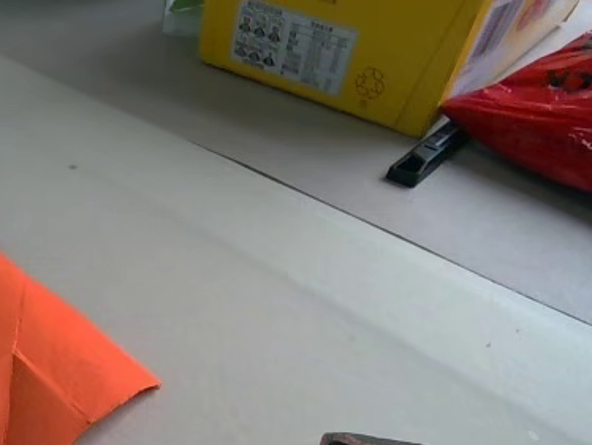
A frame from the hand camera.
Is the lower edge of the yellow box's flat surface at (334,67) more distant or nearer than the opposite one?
More distant
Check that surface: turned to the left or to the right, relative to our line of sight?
Left
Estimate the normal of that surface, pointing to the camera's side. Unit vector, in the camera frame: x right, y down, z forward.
(-0.45, 0.34, -0.83)
